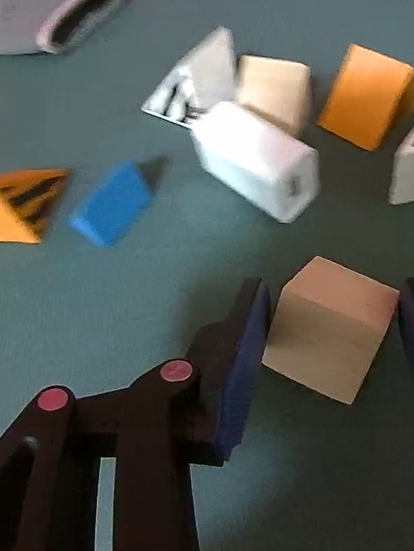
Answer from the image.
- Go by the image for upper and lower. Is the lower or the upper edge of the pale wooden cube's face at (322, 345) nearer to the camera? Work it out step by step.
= Normal (right, down, forward): (-0.57, 0.44, -0.69)
Result: The upper edge
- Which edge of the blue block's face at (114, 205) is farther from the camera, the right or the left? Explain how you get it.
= Normal (right, down, forward): (0.75, 0.45, -0.49)
Result: The right edge
